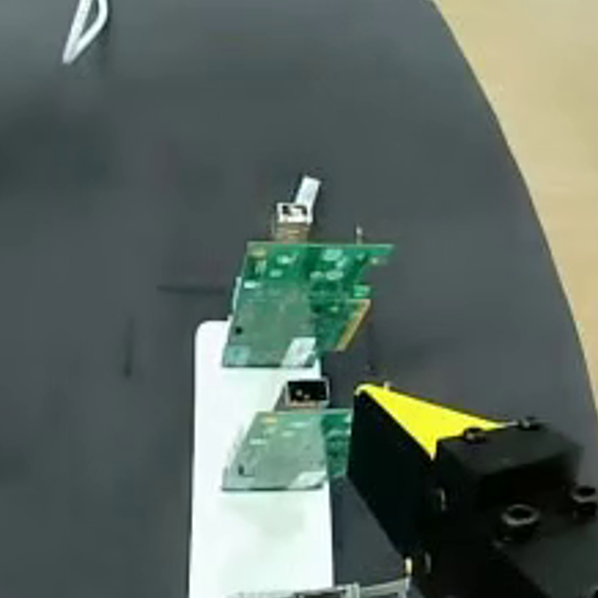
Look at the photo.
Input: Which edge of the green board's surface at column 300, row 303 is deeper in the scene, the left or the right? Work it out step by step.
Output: Normal (right, down, forward): (0.10, 0.84, -0.53)
Result: right
